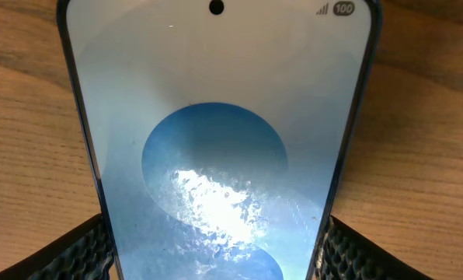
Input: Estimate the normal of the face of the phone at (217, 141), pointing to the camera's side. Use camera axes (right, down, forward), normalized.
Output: [0.06, 0.35, -0.93]
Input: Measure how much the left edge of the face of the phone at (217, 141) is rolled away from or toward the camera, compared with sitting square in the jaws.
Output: 0°
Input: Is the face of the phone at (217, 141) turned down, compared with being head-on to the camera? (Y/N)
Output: Y
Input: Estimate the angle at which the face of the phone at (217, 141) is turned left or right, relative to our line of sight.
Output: 0°
